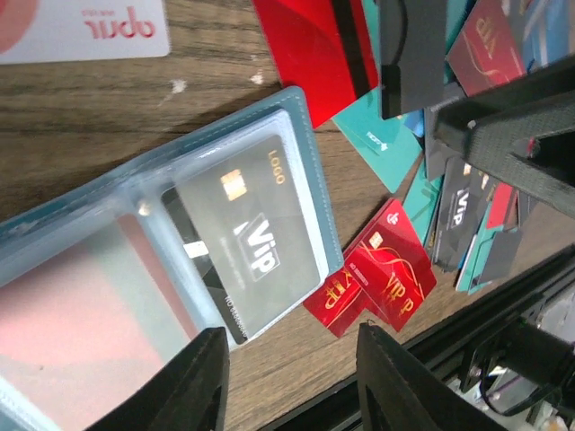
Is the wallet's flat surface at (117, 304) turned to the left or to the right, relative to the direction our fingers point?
right
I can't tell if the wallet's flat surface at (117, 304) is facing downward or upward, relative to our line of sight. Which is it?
down
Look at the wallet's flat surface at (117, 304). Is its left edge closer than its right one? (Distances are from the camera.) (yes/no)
yes
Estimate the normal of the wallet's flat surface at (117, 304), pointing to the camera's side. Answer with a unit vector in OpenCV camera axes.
[0.69, 0.24, -0.68]
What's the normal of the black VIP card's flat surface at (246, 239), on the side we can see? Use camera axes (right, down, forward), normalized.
[0.58, 0.30, -0.76]
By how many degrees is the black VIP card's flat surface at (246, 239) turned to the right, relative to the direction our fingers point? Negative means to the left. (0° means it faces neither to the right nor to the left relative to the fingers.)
36
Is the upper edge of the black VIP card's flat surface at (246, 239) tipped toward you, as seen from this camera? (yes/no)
yes
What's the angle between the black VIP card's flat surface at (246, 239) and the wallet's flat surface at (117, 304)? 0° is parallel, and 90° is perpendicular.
9 degrees
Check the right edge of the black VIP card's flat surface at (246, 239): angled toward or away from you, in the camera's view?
away
